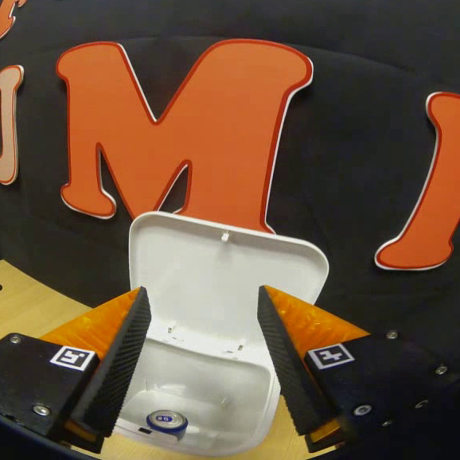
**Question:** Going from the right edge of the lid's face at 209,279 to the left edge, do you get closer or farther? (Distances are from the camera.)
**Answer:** Farther

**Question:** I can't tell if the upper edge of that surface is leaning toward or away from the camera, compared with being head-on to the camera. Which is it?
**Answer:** Toward the camera

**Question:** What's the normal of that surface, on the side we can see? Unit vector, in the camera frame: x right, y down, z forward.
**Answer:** x=-0.20, y=0.39, z=-0.90

